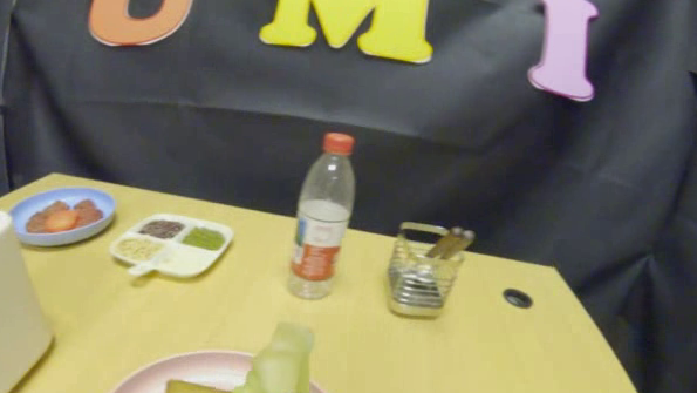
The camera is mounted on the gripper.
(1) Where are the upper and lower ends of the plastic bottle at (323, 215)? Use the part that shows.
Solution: (342, 133) and (305, 298)
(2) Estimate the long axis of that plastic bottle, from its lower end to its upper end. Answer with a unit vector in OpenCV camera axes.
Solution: (0.20, -0.95, -0.23)
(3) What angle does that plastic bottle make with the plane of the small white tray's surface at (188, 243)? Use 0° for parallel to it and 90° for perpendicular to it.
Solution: 81 deg
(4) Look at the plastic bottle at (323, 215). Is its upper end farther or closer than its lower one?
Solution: Closer
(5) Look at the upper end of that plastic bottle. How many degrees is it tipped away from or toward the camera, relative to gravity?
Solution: 5 deg away from the camera
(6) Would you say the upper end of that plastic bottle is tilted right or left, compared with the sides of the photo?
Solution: Right
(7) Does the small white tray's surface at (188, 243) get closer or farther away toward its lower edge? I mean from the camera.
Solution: Closer
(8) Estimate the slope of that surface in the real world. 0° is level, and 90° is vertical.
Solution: 4 deg
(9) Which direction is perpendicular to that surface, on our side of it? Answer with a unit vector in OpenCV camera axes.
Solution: (0.21, -0.90, -0.37)
